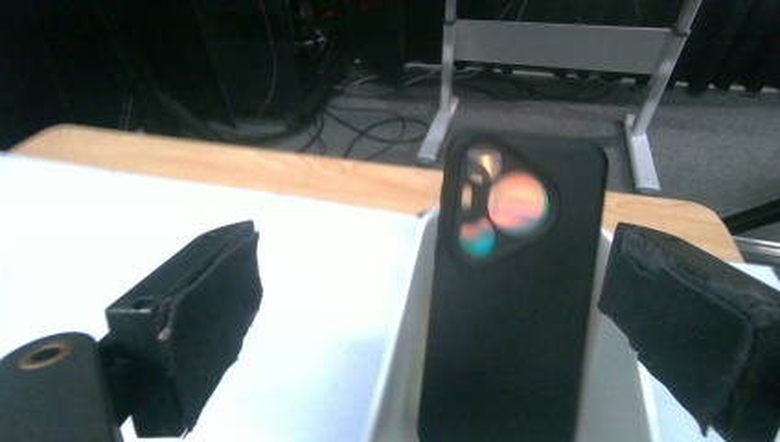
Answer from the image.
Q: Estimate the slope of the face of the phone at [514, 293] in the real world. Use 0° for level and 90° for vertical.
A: 46°
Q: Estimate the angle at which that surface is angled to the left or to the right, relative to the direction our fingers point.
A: to the left by 7°
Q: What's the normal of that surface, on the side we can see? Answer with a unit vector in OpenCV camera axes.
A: x=-0.11, y=-0.01, z=-0.99
